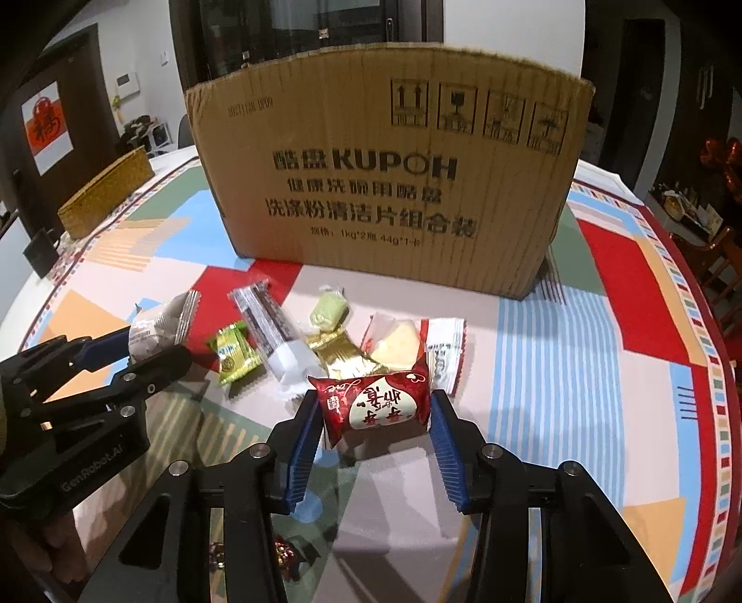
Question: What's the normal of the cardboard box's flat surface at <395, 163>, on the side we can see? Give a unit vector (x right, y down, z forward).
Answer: (-0.27, 0.75, -0.61)

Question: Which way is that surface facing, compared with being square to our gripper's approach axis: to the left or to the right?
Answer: Left.

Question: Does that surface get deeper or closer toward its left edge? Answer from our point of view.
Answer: Deeper.

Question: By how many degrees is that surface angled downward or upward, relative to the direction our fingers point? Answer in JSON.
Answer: {"direction": "down", "degrees": 40}

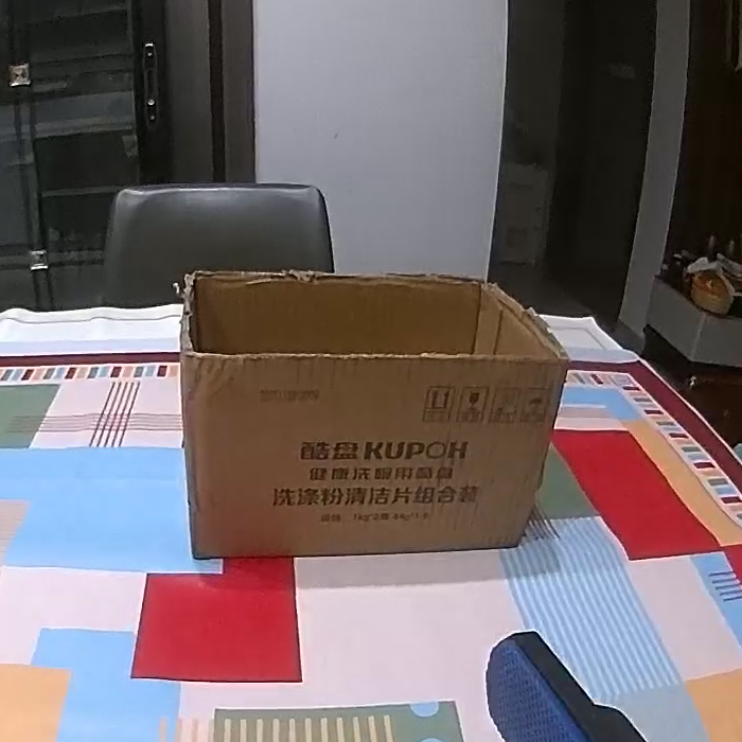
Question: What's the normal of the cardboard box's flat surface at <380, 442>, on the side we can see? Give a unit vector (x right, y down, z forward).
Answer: (0.19, 0.46, -0.87)

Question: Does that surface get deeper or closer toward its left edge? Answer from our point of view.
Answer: Closer.

